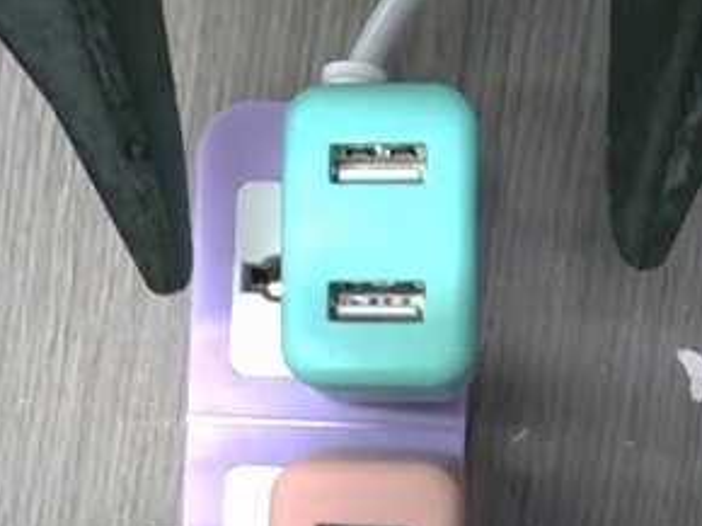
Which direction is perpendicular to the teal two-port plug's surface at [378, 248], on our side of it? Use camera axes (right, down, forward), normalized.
x=-0.10, y=-0.17, z=-0.98
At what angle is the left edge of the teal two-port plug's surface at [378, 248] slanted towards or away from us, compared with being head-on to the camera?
4 degrees away from us
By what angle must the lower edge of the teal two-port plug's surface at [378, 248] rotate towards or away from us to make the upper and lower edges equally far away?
Turn it 10 degrees away from us
